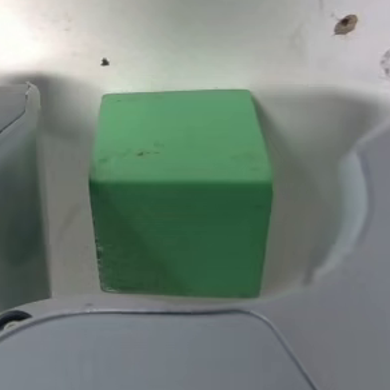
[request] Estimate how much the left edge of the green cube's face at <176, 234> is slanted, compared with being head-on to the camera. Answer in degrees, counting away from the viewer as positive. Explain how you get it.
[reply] Normal (right, down, forward): x=0.09, y=0.59, z=-0.80
Result: -4
